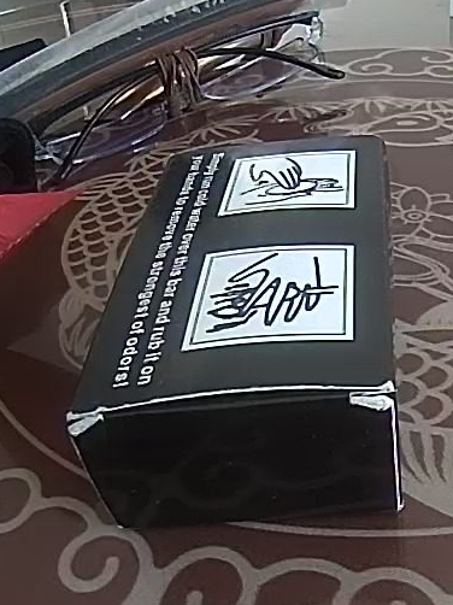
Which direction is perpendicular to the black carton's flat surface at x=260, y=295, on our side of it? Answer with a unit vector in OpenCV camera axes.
(-0.19, -0.79, -0.58)
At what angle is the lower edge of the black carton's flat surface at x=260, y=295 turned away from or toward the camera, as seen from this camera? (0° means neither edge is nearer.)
Toward by 54 deg
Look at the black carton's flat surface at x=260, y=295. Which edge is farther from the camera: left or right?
Left
